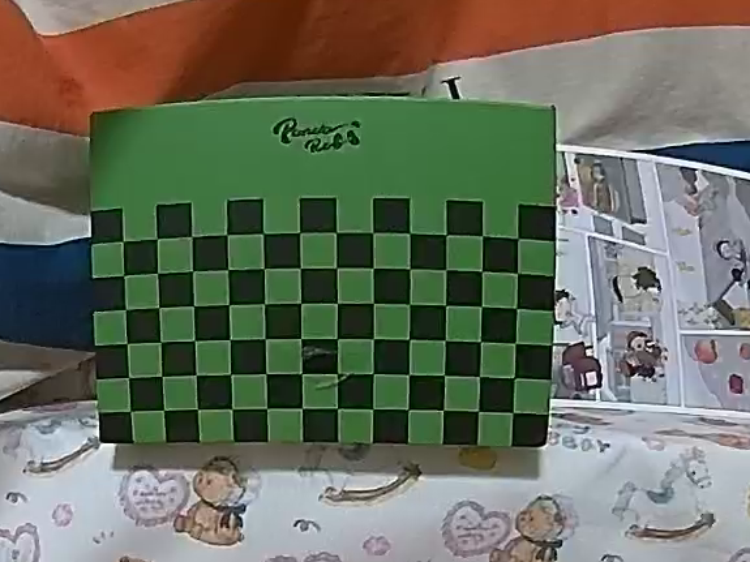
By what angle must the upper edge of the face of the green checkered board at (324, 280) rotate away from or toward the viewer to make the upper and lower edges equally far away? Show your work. Normal (right, down, forward): (0.03, 0.01, -1.00)
Result: turn it 1 deg away from the viewer
